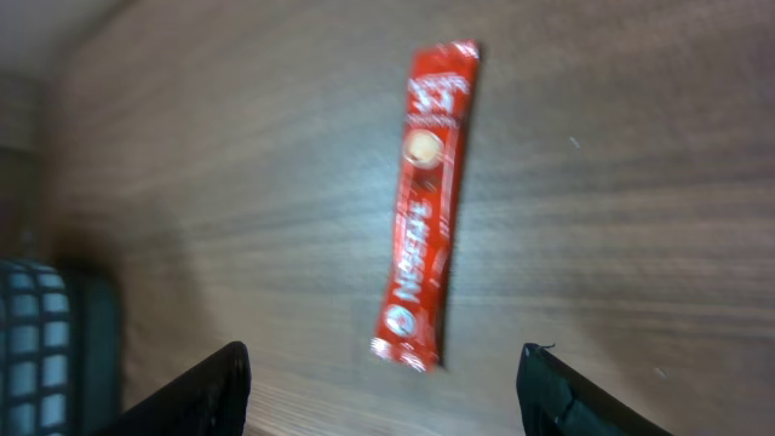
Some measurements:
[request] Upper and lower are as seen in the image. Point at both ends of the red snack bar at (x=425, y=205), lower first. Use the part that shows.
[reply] (x=403, y=367) and (x=448, y=38)
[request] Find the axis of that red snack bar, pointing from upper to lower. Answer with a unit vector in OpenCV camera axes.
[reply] (-0.14, 0.99, 0.01)
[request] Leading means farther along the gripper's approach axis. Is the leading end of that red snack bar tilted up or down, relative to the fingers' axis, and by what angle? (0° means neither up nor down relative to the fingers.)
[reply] 66° up
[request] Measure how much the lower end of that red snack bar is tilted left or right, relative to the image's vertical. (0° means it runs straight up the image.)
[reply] 8° left
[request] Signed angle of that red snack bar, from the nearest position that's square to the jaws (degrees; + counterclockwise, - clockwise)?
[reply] -8
